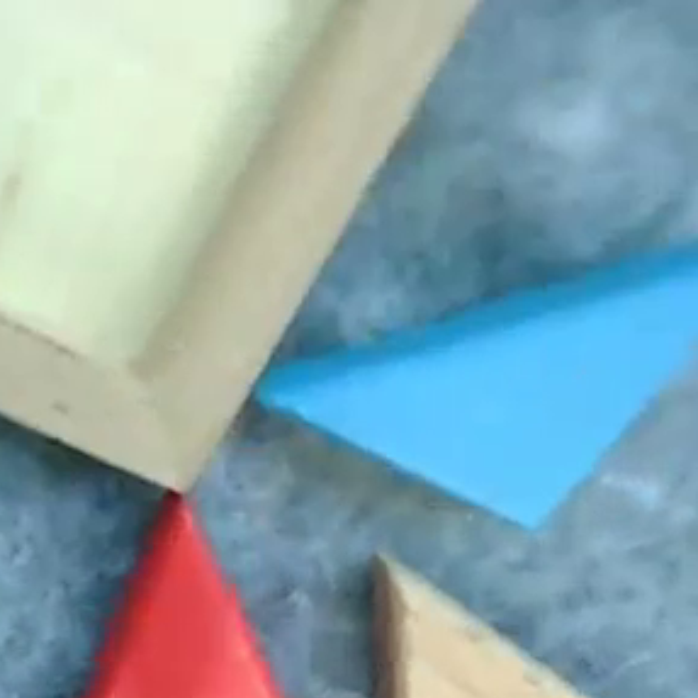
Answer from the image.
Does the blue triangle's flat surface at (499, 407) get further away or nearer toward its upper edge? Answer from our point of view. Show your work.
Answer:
Normal (right, down, forward): x=0.29, y=0.26, z=-0.92
Result: Nearer
